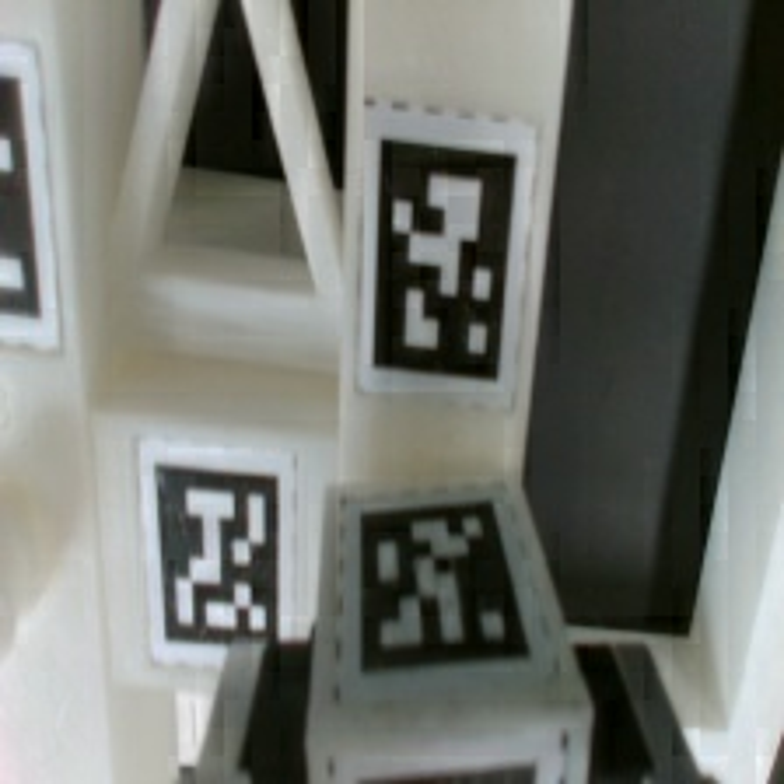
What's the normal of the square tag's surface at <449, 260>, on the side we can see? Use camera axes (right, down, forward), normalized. [-0.02, 0.36, -0.93]
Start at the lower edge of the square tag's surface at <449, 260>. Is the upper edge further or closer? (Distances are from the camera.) closer
